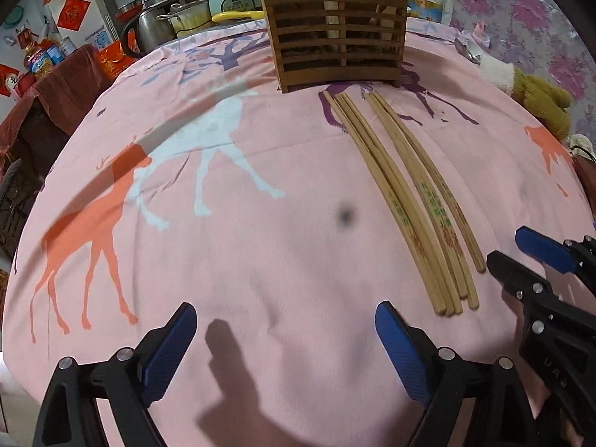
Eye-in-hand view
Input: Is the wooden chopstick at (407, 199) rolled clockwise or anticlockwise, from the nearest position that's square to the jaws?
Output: anticlockwise
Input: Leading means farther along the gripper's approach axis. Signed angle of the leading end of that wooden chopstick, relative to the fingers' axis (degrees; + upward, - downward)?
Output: 46
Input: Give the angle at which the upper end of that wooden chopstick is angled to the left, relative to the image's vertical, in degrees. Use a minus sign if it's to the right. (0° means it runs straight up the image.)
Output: 28
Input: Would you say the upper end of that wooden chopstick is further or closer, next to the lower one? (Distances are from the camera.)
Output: further
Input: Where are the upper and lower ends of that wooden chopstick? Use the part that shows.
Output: (339, 95) and (455, 314)
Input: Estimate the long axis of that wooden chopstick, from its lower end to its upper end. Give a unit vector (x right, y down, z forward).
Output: [-0.21, -0.83, 0.52]
